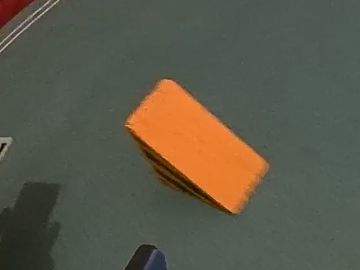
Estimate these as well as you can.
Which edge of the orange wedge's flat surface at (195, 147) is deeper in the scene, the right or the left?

right

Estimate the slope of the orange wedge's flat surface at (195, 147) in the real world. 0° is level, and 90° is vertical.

48°

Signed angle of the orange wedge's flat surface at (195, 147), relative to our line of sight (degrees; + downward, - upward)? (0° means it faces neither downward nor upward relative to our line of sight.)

-16

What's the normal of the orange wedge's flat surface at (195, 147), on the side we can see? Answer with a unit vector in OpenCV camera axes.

(0.40, -0.27, -0.87)

